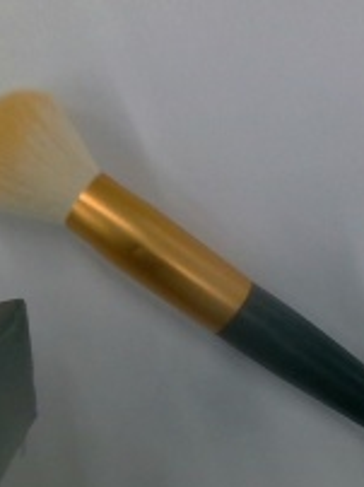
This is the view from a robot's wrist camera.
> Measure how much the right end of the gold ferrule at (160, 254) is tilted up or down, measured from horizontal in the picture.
36 degrees down
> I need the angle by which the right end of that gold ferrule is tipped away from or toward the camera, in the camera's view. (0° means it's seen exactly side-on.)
7 degrees away
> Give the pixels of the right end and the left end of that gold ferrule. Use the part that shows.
(238, 311) and (80, 194)
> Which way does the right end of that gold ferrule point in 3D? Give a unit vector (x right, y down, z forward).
x=0.79, y=0.59, z=0.13
